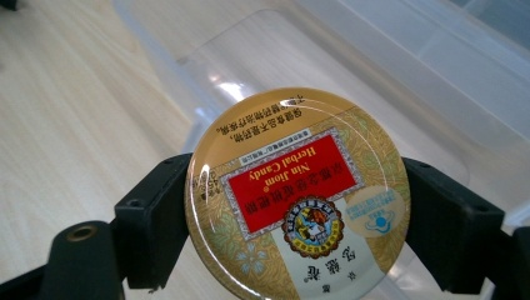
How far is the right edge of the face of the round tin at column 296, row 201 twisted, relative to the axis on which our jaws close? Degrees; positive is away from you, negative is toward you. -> 0
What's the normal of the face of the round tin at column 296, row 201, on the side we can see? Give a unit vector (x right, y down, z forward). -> x=0.02, y=-0.22, z=-0.98
